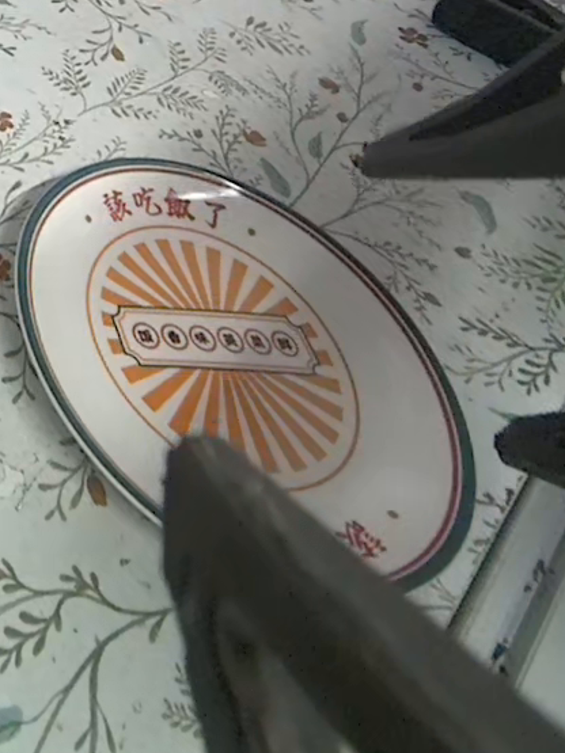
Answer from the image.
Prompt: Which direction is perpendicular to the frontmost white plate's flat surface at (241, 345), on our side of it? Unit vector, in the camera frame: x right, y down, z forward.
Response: (0.47, -0.52, -0.71)

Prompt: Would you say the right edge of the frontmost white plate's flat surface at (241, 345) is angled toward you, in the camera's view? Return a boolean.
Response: false

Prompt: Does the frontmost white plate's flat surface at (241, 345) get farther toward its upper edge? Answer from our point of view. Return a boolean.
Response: true

